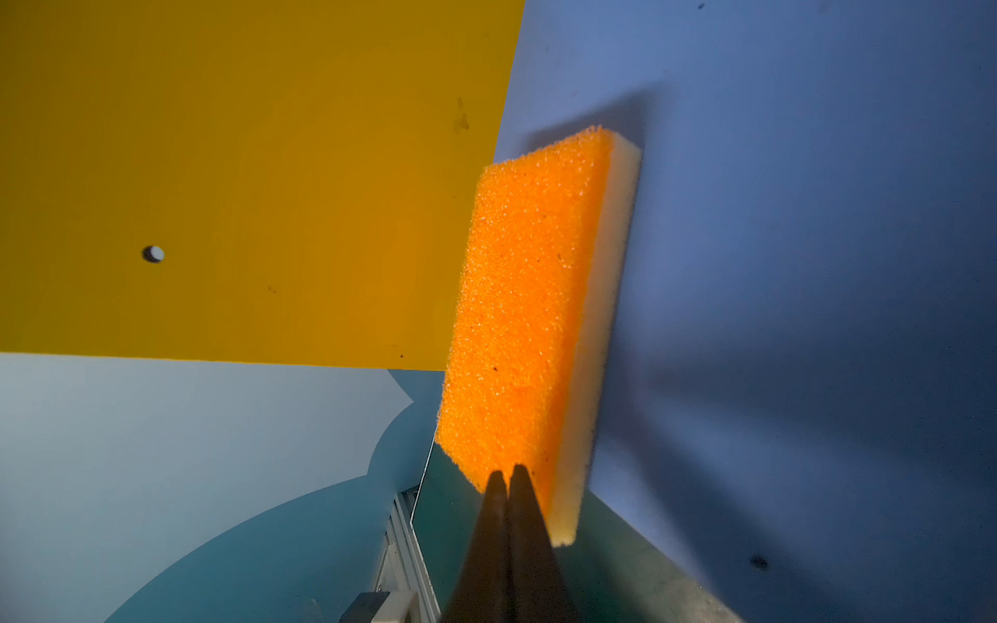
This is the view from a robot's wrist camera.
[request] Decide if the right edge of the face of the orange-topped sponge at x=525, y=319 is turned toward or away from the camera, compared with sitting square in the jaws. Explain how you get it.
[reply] Normal (right, down, forward): [-0.78, -0.11, -0.61]
Line between the fingertips: [1.00, 0.00, 0.00]
Result: Toward the camera.
